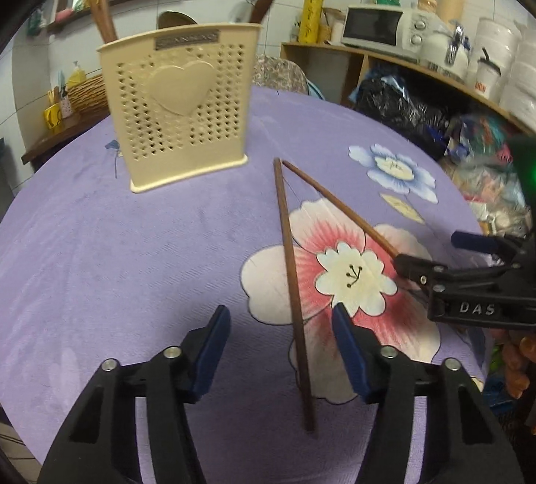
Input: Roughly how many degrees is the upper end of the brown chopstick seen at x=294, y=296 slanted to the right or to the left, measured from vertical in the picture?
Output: 7 deg left.
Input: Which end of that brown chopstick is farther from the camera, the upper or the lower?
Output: Upper.
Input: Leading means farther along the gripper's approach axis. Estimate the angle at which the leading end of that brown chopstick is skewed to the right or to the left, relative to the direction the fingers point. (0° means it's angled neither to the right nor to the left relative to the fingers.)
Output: 6 deg left.
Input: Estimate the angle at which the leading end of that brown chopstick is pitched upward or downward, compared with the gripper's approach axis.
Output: 36 deg up.
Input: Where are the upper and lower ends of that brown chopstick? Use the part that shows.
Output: x=276, y=158 and x=310, y=432
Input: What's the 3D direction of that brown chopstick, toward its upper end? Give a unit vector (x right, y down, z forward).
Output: [-0.04, -0.76, 0.65]
